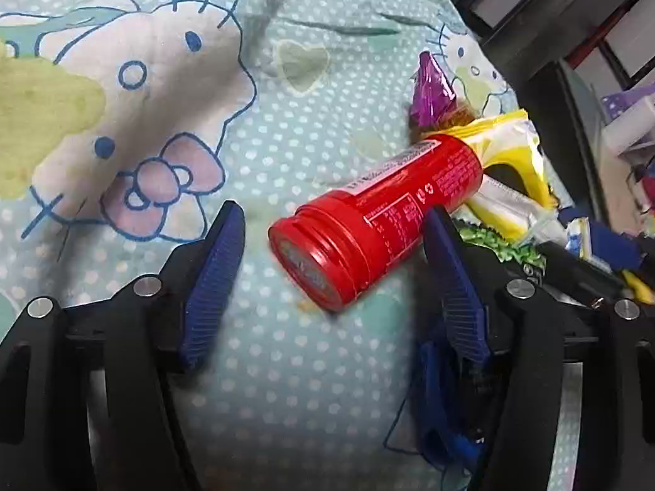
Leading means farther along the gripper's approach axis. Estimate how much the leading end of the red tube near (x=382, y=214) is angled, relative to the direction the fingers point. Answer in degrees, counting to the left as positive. -43
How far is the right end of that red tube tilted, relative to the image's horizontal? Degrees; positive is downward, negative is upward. -38
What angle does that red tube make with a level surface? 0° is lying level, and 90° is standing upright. 3°
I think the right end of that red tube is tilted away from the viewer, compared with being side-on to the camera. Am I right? yep
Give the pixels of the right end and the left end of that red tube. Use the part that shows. (x=467, y=144) and (x=293, y=280)
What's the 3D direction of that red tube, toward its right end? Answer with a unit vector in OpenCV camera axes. (0.68, -0.50, 0.53)
